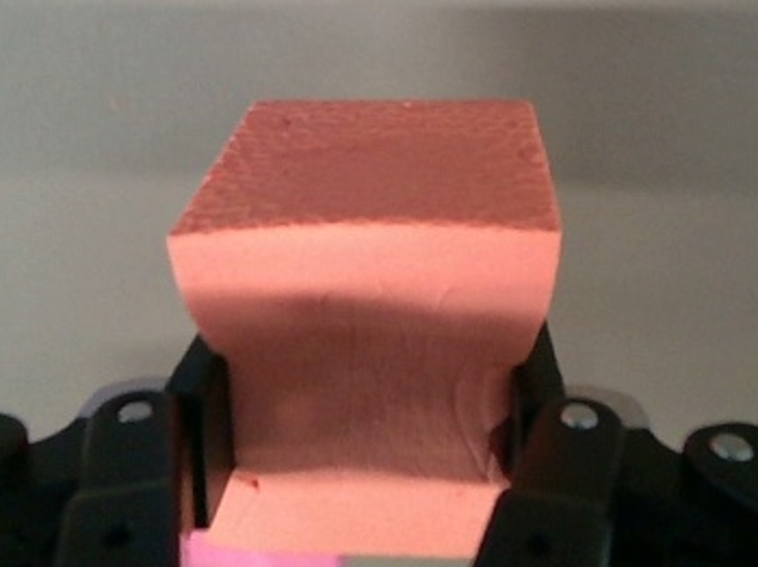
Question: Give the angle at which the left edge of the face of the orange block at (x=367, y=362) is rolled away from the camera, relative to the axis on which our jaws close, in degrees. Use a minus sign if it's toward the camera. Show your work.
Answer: Normal (right, down, forward): x=-0.05, y=0.53, z=-0.85
Line between the fingertips: x=1.00, y=-0.01, z=-0.07
Result: 0

